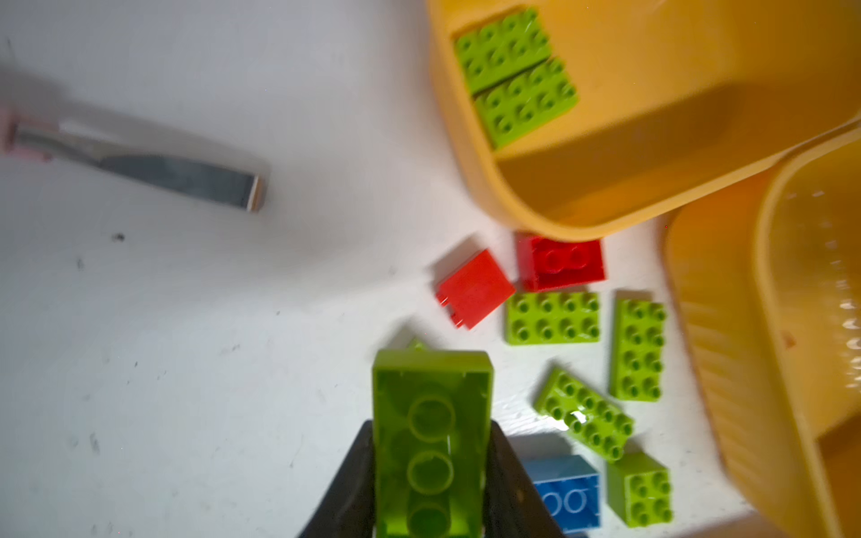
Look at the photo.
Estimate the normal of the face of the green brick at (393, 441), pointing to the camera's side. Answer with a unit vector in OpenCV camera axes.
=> x=0.02, y=0.08, z=-1.00
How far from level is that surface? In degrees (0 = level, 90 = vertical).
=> 8 degrees
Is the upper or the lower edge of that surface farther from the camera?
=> the lower edge
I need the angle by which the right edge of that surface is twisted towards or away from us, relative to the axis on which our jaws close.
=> 0 degrees
